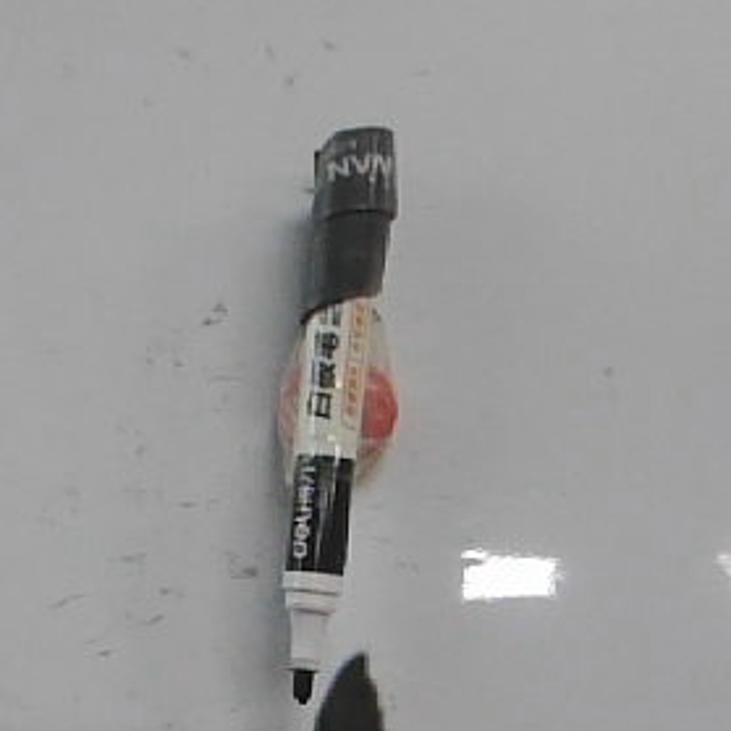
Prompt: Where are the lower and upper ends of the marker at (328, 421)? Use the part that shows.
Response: (299, 703) and (358, 126)

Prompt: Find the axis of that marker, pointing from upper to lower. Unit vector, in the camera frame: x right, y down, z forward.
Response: x=-0.10, y=0.98, z=-0.16

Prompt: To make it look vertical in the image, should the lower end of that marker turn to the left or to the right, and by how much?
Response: Turn it right by 6 degrees

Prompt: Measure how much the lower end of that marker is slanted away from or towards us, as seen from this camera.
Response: Towards by 7 degrees

